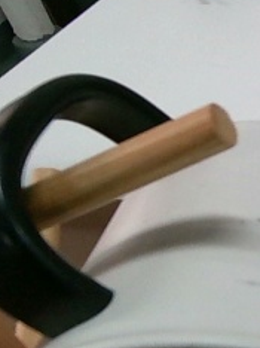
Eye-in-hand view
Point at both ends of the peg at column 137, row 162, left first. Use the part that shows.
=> column 27, row 212 and column 232, row 120
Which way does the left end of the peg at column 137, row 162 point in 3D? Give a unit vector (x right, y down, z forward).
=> [-0.76, 0.37, 0.54]
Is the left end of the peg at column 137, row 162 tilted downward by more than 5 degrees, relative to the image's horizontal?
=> yes
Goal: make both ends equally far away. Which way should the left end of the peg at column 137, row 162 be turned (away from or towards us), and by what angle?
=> turn it 32 degrees towards us
